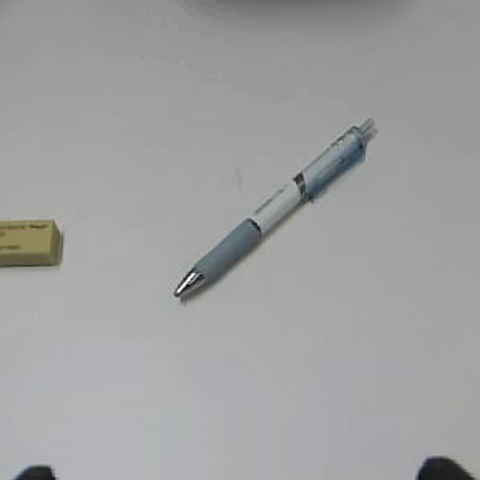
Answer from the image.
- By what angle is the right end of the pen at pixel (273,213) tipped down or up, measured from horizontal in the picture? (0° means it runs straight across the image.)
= up by 40 degrees
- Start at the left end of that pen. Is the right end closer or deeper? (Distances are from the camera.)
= deeper
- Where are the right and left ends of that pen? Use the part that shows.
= (377,126) and (174,295)
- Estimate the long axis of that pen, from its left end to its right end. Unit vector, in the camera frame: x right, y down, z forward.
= [0.71, -0.58, 0.40]
